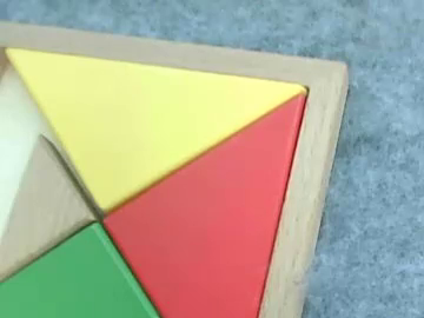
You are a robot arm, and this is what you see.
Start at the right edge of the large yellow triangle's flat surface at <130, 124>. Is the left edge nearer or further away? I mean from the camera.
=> further away
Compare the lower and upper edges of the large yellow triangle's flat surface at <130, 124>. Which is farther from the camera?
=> upper
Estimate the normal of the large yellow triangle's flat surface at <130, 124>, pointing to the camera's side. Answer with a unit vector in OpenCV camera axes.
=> [-0.31, -0.47, -0.83]
